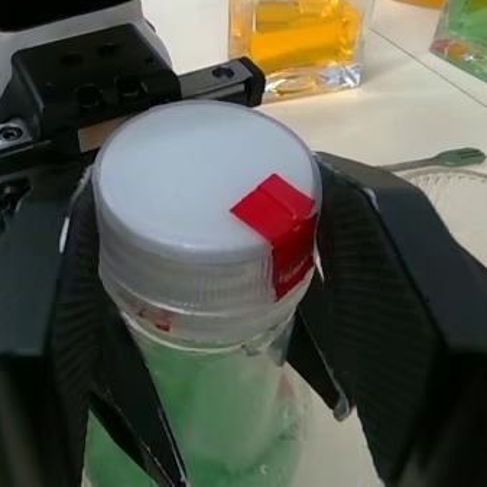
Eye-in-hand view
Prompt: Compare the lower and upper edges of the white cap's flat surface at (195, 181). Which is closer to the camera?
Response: lower

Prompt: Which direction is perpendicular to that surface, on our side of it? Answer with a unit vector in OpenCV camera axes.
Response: [0.03, -0.68, -0.73]

